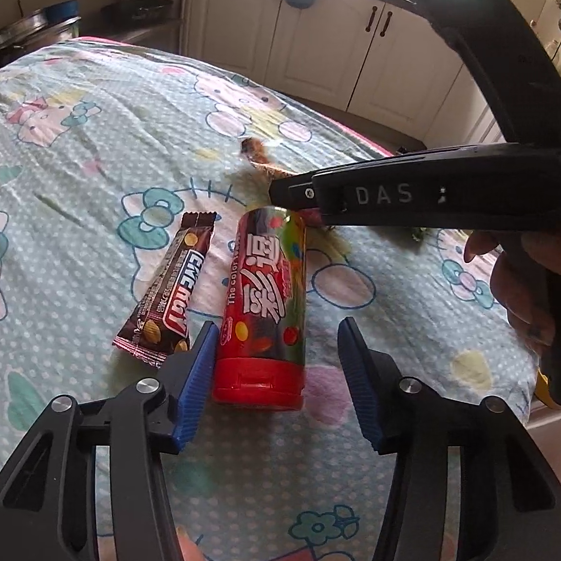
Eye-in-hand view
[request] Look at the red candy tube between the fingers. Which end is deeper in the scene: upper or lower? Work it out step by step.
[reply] Ends: upper (269, 206); lower (256, 407)
Axis, lower to upper (right, down, forward): x=0.03, y=-0.87, z=0.49
Result: Upper.
